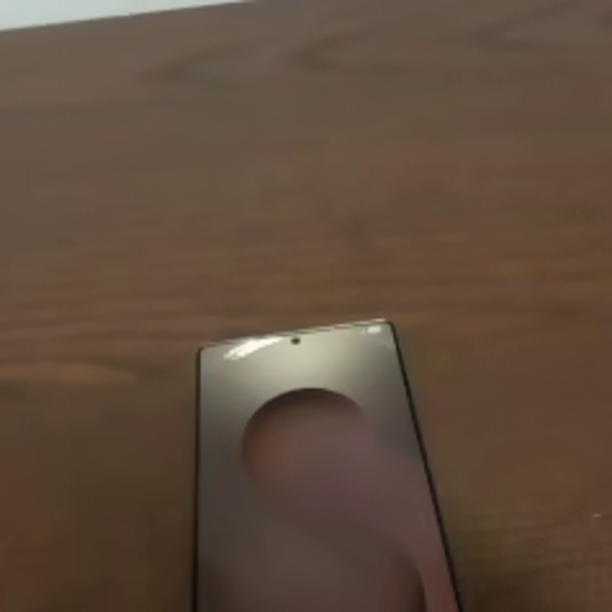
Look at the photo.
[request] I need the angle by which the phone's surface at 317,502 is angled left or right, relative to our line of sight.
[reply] left by 4°
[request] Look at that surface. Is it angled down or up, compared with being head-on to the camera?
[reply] up
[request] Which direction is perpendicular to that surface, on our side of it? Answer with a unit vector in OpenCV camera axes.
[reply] x=-0.07, y=-0.70, z=-0.71
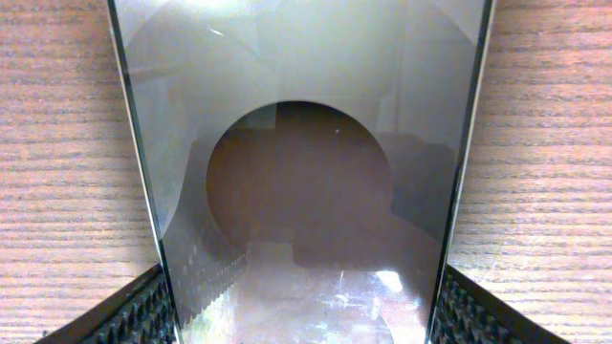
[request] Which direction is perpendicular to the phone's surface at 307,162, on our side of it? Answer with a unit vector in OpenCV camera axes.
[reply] x=-0.02, y=0.35, z=-0.94
